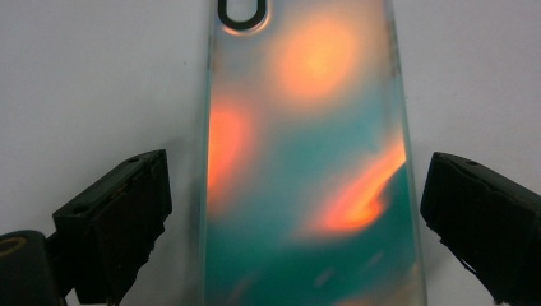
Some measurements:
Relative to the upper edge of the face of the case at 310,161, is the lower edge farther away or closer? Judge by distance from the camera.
Closer.
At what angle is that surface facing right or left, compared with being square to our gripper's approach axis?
2° left.
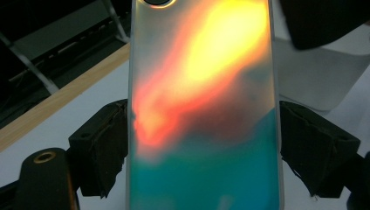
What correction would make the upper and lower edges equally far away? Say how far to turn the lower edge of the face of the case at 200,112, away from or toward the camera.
0°.
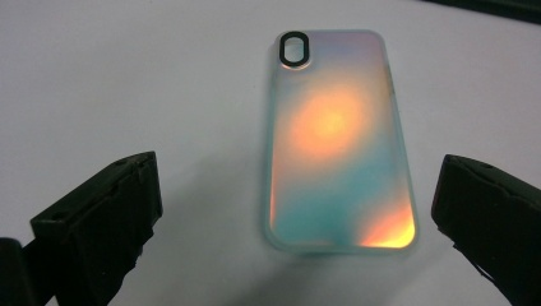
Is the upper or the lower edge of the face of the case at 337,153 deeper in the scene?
Upper.
